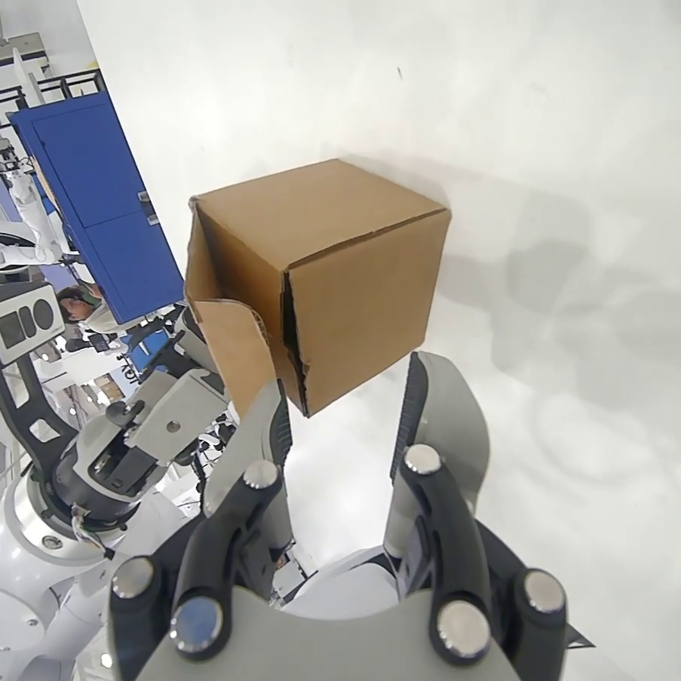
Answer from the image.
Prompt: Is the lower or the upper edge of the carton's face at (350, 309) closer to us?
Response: the upper edge

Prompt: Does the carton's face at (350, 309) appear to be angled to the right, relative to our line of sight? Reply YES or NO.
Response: YES

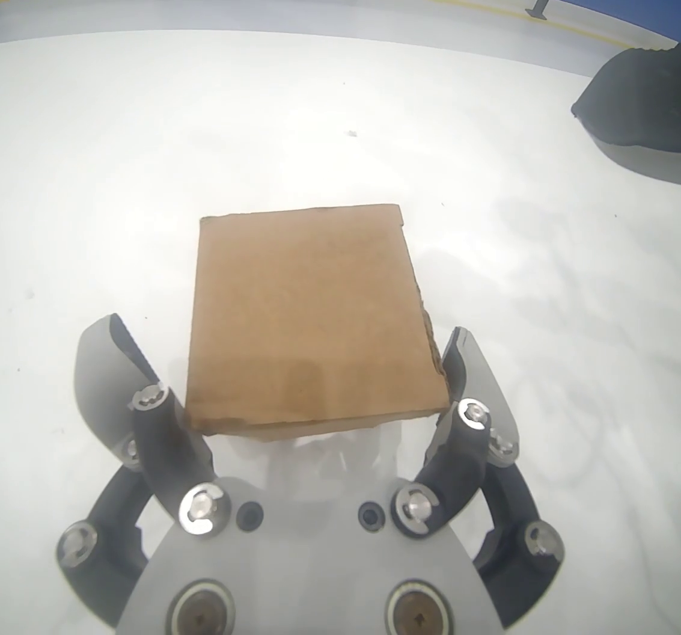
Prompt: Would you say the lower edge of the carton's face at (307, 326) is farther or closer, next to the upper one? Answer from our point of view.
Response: closer

